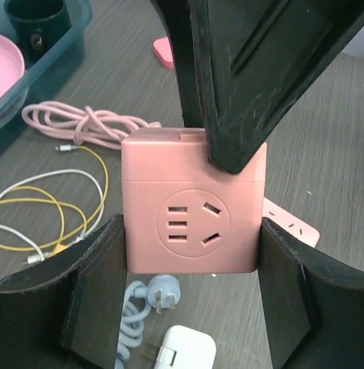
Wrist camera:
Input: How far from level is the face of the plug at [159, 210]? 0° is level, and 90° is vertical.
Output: 43°
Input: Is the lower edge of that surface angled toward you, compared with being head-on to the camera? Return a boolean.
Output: false
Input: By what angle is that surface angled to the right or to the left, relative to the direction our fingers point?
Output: to the right by 1°
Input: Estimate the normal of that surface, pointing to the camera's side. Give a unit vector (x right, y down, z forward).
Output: x=-0.03, y=0.24, z=-0.97
